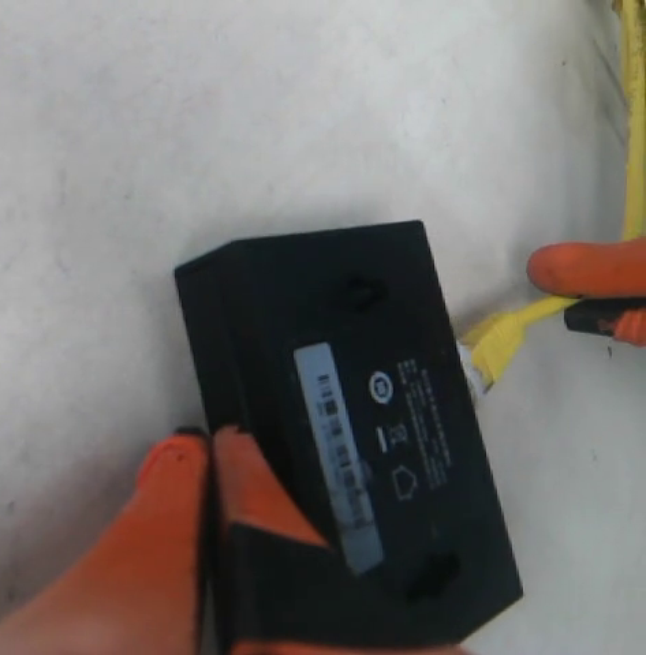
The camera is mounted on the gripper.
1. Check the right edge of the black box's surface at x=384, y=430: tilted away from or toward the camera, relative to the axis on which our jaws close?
Away.
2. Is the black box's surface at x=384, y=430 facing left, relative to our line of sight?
Nope.
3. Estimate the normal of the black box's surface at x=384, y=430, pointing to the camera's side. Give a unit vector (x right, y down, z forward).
(0.68, -0.16, -0.71)
